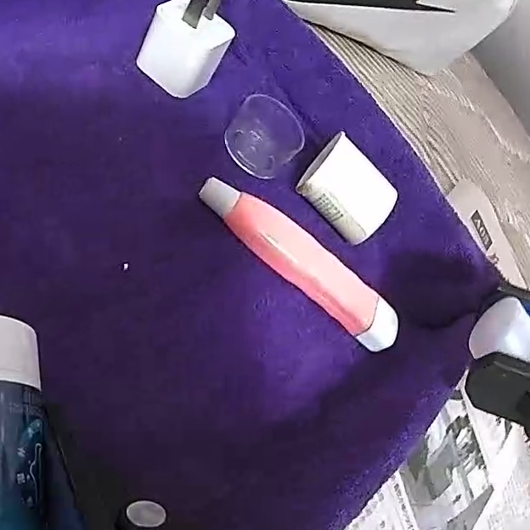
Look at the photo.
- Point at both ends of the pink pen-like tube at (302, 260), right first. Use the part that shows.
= (393, 343) and (204, 184)
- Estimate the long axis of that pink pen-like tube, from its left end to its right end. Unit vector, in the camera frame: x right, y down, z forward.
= x=0.78, y=0.58, z=0.24
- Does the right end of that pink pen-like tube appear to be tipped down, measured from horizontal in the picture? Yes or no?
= yes
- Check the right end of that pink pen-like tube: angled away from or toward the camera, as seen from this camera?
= away from the camera
